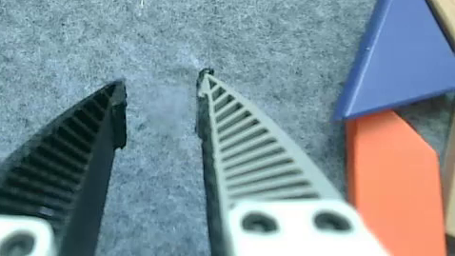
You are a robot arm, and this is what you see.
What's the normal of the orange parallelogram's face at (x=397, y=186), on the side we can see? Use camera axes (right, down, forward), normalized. [0.06, -0.19, -0.98]
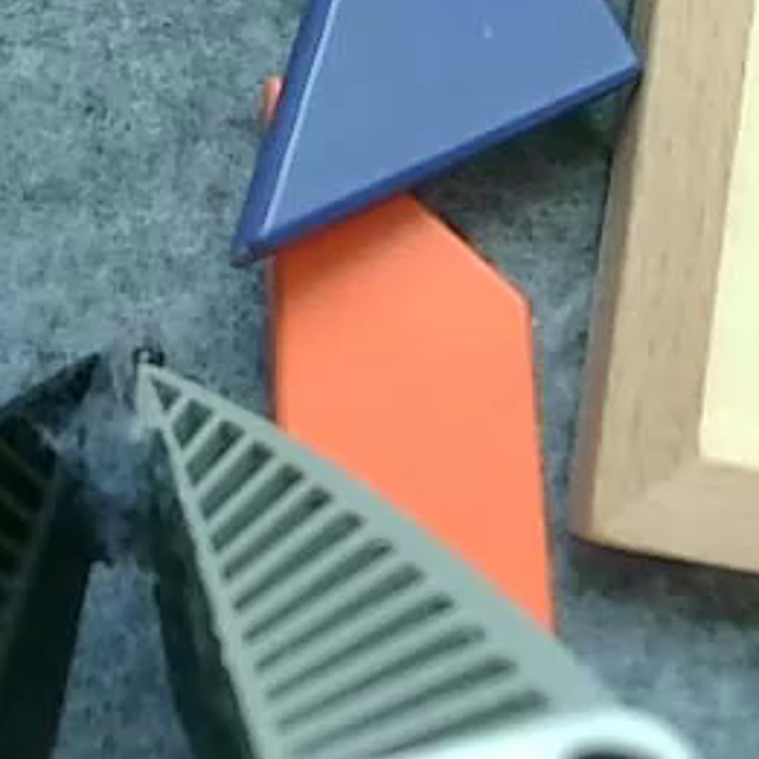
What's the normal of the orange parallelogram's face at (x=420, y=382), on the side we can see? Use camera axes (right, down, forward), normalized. [0.17, -0.12, -0.98]
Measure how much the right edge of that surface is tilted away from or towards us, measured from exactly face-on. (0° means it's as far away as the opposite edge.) Away by 11 deg
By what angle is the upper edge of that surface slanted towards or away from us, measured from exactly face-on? Away by 7 deg
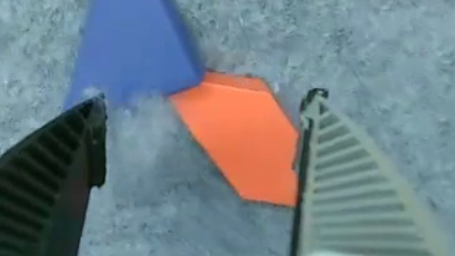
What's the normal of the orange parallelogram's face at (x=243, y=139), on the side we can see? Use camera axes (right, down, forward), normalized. [0.12, 0.48, -0.87]
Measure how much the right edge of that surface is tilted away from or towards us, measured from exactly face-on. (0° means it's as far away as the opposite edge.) Away by 10 deg
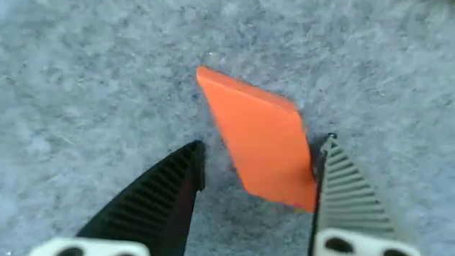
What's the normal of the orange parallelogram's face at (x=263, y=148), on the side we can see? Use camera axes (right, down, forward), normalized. [-0.01, 0.58, -0.82]
